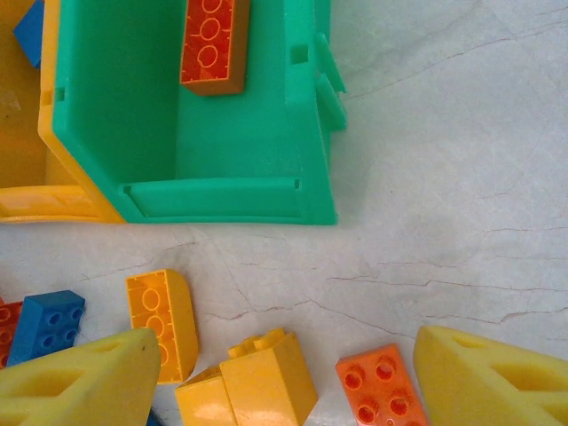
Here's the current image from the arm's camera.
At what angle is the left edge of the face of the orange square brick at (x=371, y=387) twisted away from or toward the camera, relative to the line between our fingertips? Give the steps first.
Normal (right, down, forward): [-0.35, -0.17, -0.92]
Line between the fingertips: [1.00, -0.01, 0.00]
Result: Away by 20 deg
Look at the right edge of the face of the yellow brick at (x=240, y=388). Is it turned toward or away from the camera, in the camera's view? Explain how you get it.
Normal (right, down, forward): [-0.36, -0.05, -0.93]
Result: Toward
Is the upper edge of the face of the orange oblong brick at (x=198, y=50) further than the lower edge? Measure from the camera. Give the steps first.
Normal (right, down, forward): [-0.24, -0.09, -0.97]
Result: Yes
